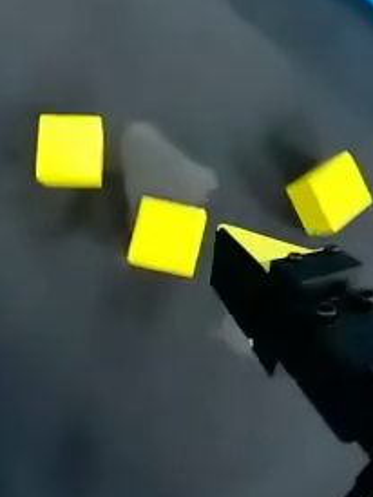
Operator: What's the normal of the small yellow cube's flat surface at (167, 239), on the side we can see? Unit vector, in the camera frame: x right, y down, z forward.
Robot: [0.18, 0.01, -0.98]
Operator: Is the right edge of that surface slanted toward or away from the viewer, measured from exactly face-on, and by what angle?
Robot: 8 degrees away from the viewer
